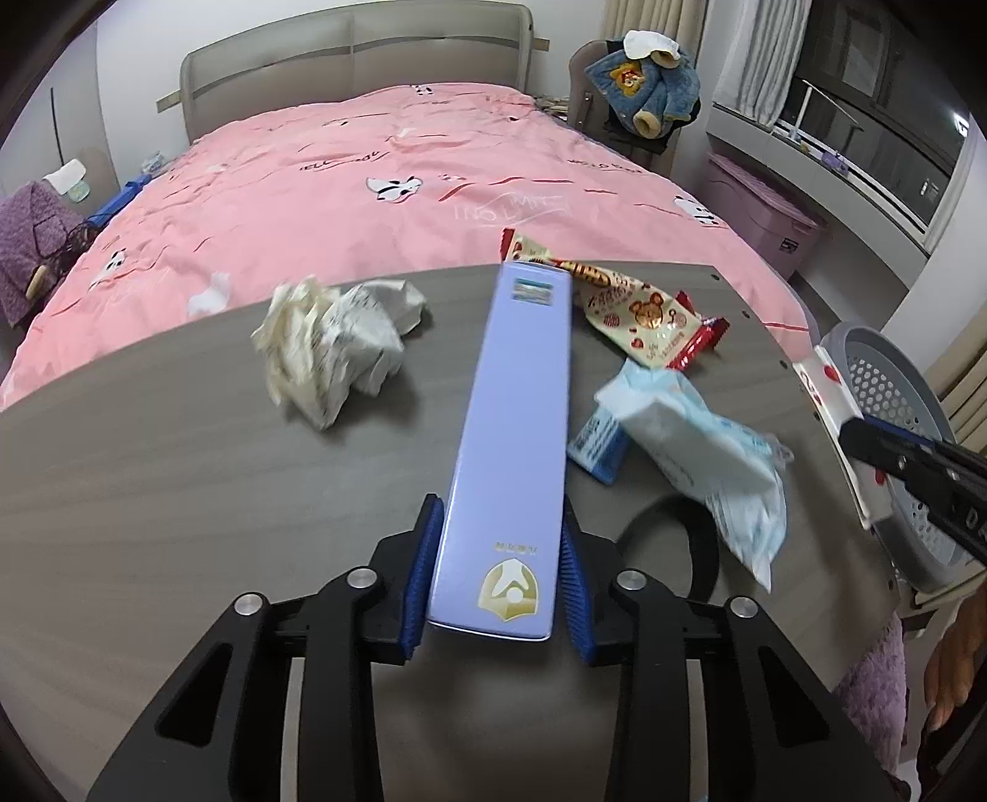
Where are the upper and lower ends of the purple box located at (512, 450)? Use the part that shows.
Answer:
(531, 263) and (490, 636)
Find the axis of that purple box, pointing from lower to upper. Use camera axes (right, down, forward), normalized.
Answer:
x=0.12, y=-0.79, z=0.61
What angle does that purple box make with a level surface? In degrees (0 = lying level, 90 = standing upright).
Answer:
1°
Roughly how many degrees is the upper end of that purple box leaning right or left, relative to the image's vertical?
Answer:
right by 6°
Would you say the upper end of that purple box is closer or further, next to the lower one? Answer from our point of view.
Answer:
further
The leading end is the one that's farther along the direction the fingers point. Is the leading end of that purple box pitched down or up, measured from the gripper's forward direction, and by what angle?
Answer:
up by 40°
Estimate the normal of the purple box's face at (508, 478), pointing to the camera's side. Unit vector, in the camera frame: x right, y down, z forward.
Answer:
x=0.08, y=-0.60, z=-0.79
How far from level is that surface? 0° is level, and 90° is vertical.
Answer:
1°
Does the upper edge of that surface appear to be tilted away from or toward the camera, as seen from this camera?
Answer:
away
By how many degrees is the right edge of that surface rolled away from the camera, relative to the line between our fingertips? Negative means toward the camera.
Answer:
4
